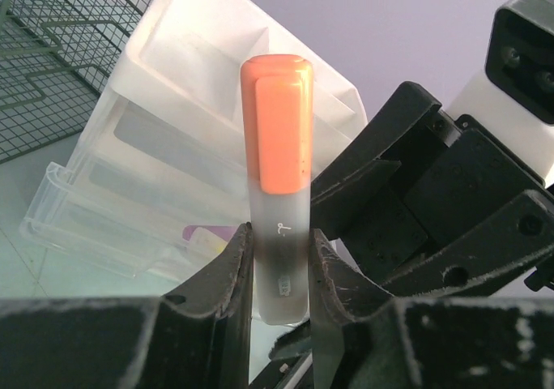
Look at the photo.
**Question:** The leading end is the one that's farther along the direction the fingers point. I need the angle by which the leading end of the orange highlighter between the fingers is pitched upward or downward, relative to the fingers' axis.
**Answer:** 67 degrees up

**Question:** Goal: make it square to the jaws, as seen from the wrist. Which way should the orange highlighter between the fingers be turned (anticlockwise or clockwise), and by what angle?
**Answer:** turn it 1 degree clockwise

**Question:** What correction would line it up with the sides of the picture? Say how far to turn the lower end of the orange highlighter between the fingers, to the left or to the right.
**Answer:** turn it 2 degrees left

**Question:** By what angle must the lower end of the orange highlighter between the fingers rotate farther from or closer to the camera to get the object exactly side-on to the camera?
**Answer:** turn it 31 degrees closer to the camera

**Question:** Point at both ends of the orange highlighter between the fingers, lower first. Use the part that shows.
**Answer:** (x=285, y=324) and (x=277, y=54)

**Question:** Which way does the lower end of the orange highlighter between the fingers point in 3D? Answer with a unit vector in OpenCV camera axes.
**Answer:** x=0.03, y=0.89, z=0.46

